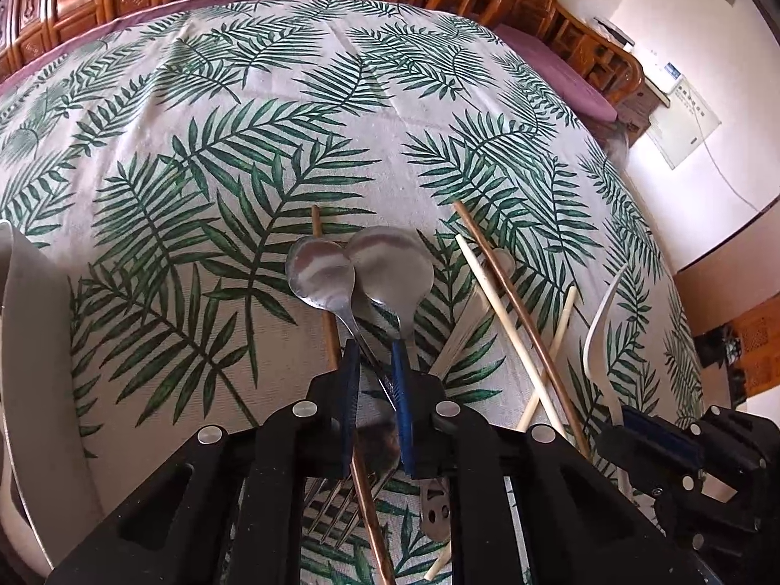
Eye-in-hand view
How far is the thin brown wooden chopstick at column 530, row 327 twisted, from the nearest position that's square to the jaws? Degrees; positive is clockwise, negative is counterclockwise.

-30

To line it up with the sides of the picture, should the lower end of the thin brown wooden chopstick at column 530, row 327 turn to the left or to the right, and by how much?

Turn it to the left by 27°

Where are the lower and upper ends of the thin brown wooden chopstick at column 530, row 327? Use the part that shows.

column 588, row 458 and column 455, row 201

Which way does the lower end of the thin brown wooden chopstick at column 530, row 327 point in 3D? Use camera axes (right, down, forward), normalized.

(0.43, 0.87, -0.25)

